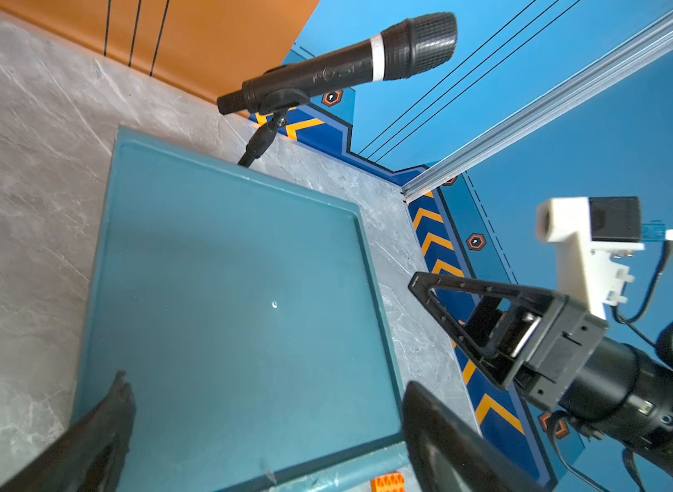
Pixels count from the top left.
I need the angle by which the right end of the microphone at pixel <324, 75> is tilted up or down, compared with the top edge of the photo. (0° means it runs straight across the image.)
17 deg up
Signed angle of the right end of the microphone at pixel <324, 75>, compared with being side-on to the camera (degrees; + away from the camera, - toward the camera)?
-4
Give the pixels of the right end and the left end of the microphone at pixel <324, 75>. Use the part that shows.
<457, 34> and <218, 108>
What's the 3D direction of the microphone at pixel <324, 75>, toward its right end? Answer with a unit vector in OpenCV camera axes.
(0.99, -0.11, -0.10)
